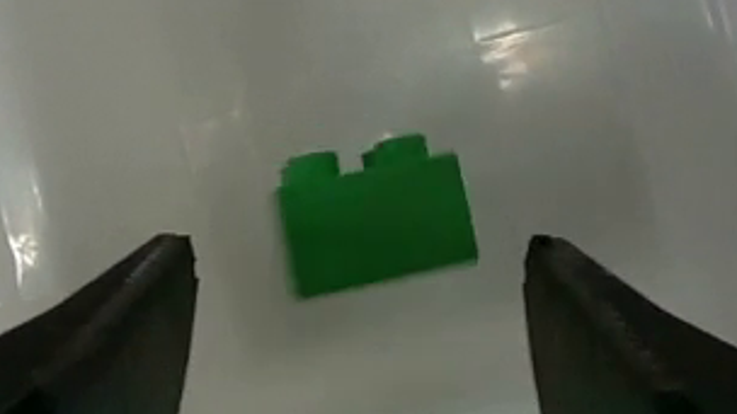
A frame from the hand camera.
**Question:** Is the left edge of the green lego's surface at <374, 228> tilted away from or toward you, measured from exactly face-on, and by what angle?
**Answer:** 0°

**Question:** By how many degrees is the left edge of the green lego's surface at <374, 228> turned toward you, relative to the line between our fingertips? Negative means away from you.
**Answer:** 0

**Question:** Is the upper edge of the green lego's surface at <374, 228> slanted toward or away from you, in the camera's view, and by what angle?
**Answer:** toward by 10°

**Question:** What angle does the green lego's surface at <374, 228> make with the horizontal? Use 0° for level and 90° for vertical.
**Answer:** 5°

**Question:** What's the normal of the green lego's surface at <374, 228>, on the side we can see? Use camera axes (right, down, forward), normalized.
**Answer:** (-0.01, 0.15, -0.99)

